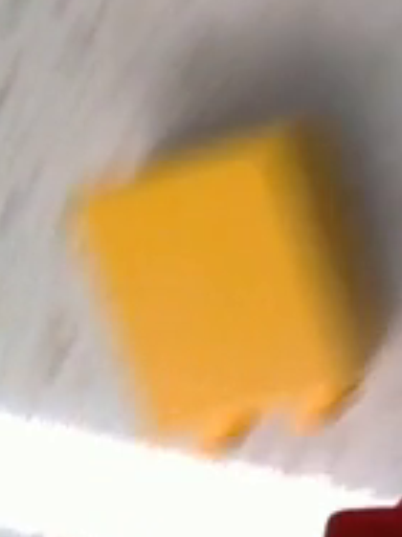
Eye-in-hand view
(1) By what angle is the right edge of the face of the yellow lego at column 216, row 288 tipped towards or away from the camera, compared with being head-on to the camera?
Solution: 18 degrees towards the camera
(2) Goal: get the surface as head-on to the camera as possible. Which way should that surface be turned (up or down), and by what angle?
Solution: turn it 13 degrees up
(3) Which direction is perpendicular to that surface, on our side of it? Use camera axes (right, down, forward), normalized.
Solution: x=-0.31, y=0.19, z=-0.93
